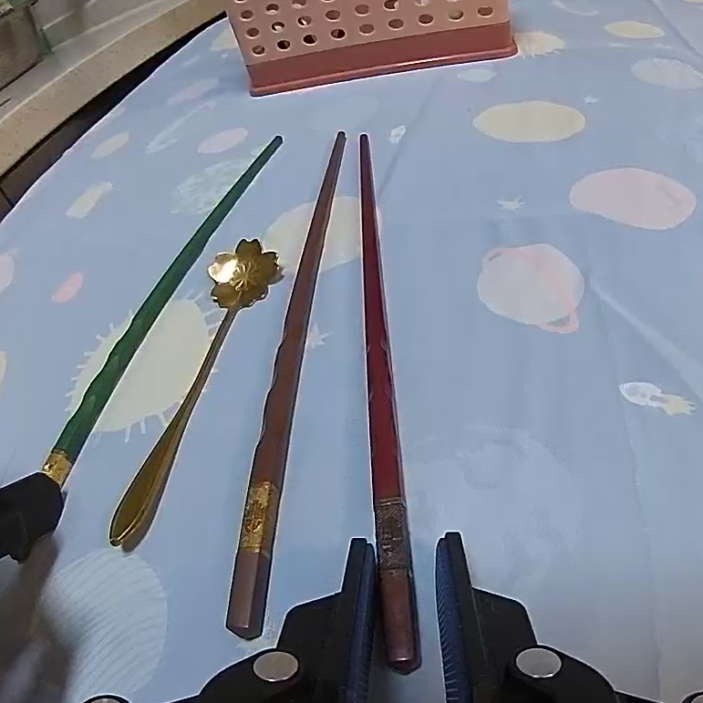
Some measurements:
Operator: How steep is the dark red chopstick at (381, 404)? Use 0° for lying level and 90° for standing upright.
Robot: 0 degrees
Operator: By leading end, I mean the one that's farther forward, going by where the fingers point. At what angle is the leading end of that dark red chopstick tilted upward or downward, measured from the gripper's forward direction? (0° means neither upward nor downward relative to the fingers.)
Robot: up by 38 degrees
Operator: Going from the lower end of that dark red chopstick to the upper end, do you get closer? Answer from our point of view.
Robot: no
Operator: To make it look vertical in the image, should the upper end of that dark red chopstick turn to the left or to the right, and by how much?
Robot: turn it right by 4 degrees
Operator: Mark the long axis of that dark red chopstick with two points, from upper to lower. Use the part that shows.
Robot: (363, 135) and (403, 672)
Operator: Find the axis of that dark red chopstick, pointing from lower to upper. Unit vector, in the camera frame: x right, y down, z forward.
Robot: x=-0.02, y=-0.72, z=0.69
